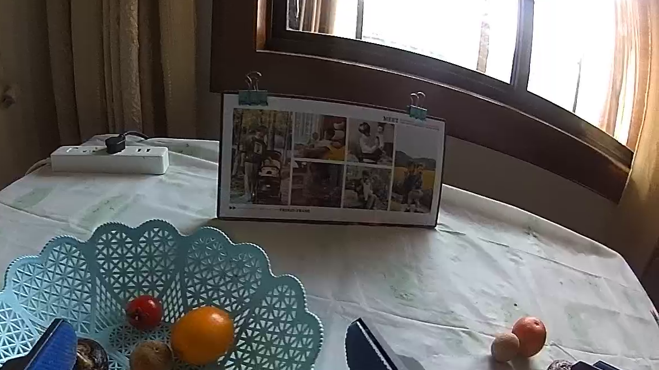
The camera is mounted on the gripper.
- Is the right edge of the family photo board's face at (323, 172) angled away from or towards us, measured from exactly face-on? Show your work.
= Normal (right, down, forward): [0.32, 0.12, -0.94]
Result: Away
